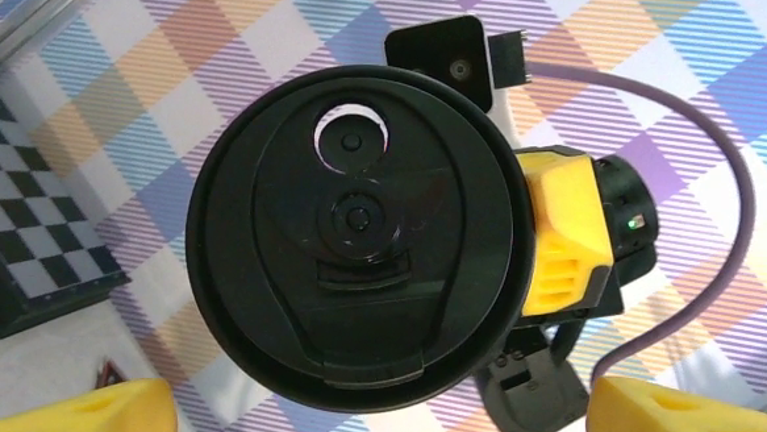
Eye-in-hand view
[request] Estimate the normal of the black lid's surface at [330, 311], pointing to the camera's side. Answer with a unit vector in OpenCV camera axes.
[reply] [0.00, -0.08, -1.00]
